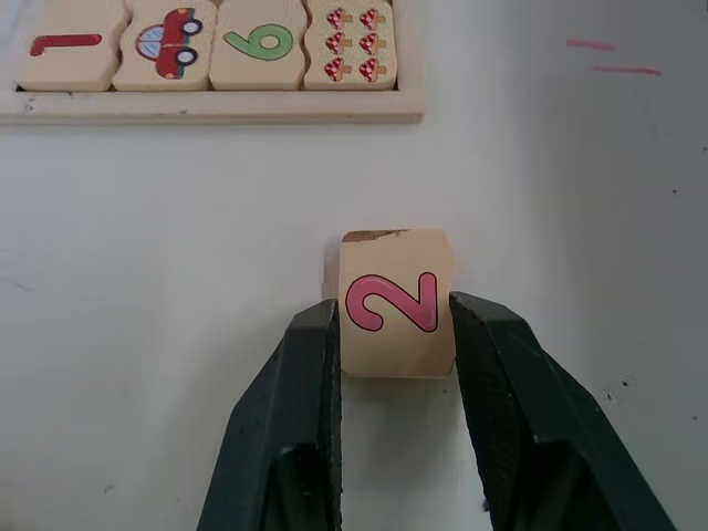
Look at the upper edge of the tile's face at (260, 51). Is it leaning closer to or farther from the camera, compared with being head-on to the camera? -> Farther
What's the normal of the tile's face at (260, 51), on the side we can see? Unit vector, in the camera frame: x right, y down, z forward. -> (0.03, -0.34, -0.94)
